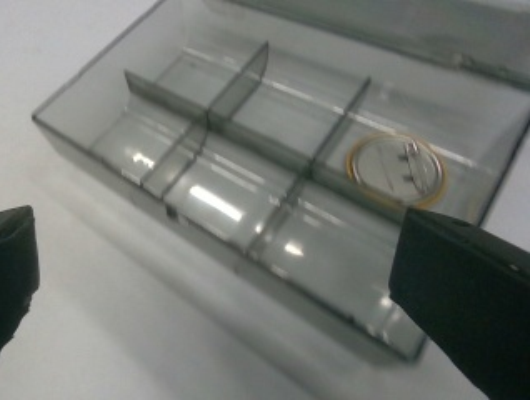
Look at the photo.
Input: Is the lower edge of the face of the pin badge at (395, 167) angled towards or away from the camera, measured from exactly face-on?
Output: towards the camera
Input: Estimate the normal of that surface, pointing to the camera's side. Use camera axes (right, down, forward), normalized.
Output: (-0.02, -0.46, -0.89)
